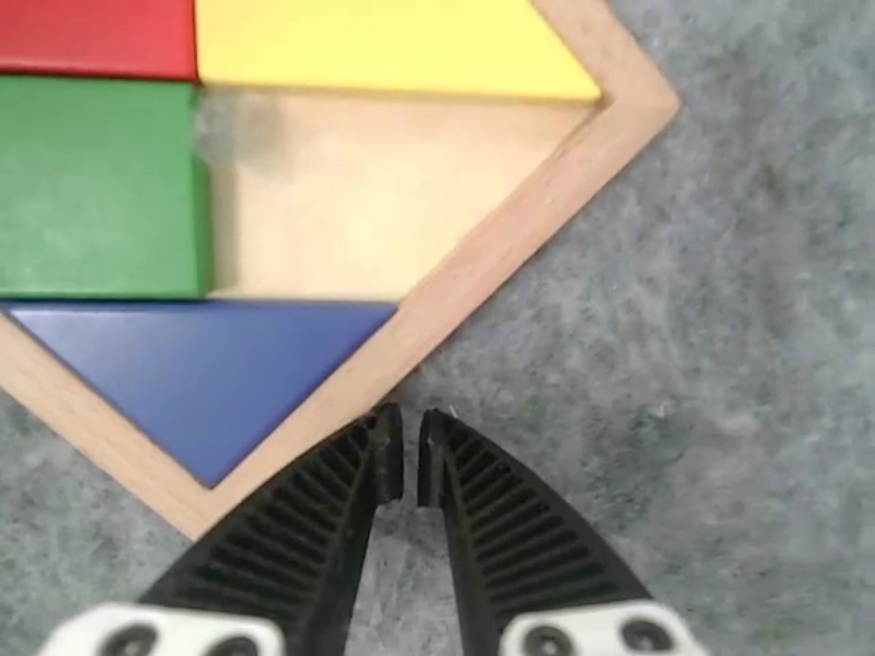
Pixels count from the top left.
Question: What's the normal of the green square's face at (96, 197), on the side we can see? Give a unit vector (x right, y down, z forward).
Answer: (0.11, 0.14, -0.98)

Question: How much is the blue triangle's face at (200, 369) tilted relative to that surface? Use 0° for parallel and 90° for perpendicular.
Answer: 1°

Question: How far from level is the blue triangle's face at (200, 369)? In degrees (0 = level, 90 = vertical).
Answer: 2°

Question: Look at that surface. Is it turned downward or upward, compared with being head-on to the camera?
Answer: downward

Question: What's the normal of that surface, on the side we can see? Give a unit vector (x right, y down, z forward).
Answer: (0.10, 0.13, -0.99)

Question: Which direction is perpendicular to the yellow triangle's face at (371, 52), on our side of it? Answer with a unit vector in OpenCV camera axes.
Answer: (0.11, 0.21, -0.97)

